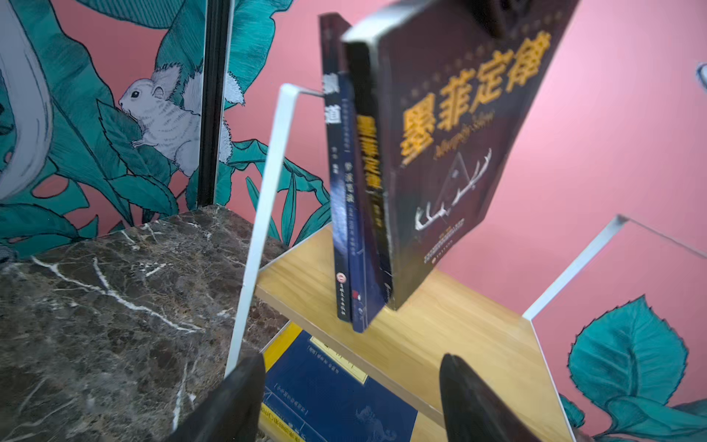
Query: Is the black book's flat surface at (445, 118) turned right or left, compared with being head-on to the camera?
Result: right
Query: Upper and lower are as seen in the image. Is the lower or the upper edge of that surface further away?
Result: the lower edge
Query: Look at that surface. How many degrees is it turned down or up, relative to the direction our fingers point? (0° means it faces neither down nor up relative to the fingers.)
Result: 16 degrees down
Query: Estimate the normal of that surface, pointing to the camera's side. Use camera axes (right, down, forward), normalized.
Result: x=0.60, y=0.54, z=-0.60
